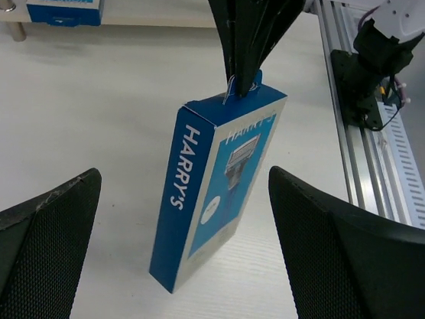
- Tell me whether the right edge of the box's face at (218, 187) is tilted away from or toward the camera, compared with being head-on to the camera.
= Away from the camera
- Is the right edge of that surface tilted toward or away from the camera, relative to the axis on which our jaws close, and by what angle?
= 45° away from the camera
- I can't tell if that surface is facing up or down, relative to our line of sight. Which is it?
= Down
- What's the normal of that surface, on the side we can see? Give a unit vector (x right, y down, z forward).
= (0.75, 0.51, -0.43)
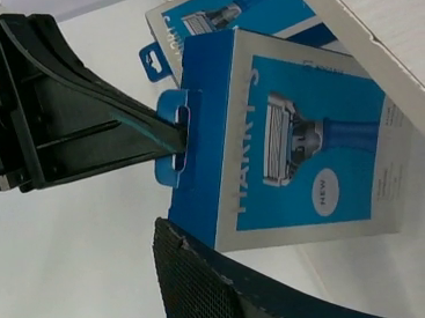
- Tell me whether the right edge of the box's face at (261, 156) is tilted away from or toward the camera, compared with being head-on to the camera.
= Away from the camera
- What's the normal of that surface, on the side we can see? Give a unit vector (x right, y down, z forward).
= (0.72, 0.12, -0.69)
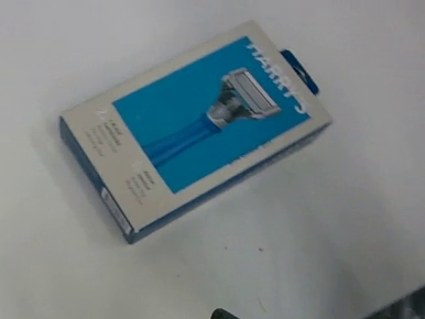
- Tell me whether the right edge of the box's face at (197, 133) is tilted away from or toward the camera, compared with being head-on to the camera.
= Away from the camera
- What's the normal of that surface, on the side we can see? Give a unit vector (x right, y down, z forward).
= (0.28, -0.45, -0.85)
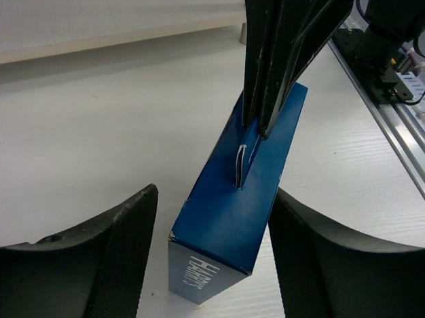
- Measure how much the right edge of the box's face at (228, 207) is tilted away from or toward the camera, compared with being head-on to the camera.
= 8° away from the camera
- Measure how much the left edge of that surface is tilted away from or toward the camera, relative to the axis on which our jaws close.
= 4° toward the camera
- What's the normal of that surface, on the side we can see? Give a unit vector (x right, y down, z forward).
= (0.07, -0.48, -0.88)
